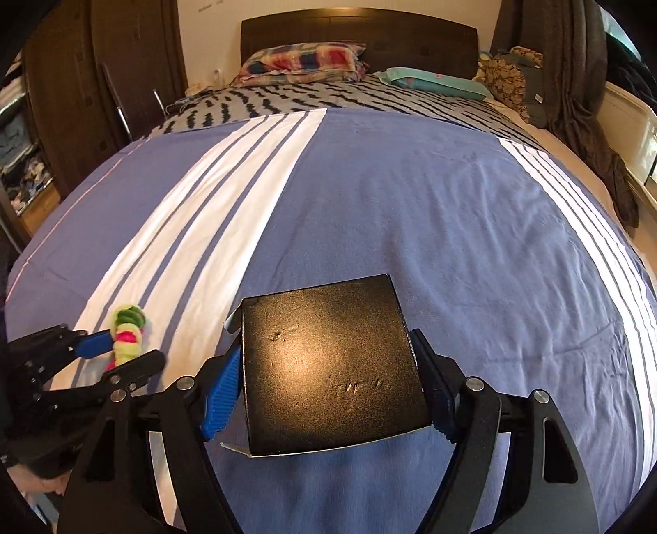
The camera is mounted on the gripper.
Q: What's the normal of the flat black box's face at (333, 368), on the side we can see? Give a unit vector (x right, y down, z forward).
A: [-0.08, -0.62, -0.78]
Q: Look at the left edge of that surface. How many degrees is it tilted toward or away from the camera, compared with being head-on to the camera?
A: away from the camera by 3 degrees
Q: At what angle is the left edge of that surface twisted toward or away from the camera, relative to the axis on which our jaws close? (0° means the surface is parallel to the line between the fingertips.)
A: away from the camera by 5 degrees
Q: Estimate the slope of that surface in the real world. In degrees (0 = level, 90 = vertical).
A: 4 degrees
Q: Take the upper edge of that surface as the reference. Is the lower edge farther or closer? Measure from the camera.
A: closer
